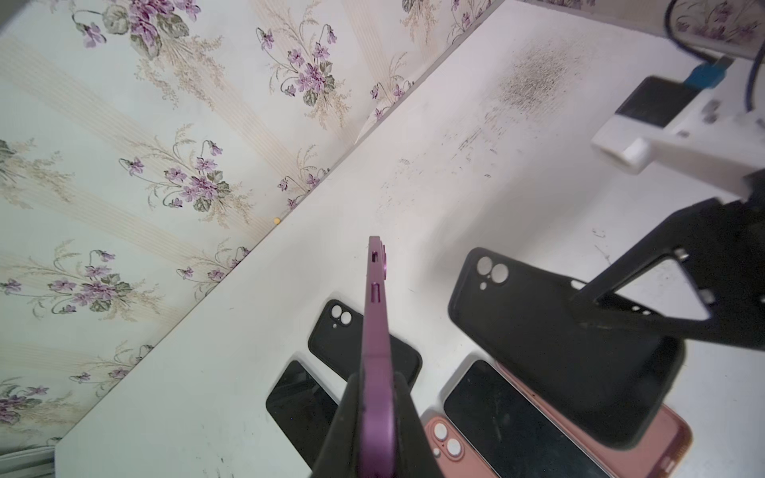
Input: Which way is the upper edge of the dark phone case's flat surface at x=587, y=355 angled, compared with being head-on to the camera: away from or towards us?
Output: away
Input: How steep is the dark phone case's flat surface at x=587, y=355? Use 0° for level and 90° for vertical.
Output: 12 degrees
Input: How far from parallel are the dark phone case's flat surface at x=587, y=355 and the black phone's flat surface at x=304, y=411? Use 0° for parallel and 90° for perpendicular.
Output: 13 degrees
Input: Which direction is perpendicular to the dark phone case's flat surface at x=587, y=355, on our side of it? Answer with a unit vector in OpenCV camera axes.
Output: [-0.43, -0.50, -0.76]
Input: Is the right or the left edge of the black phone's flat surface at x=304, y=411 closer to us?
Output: right
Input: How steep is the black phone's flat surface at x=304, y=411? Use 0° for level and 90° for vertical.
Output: 2 degrees
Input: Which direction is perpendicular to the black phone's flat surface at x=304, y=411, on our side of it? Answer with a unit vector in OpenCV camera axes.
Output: [-0.32, -0.34, -0.88]
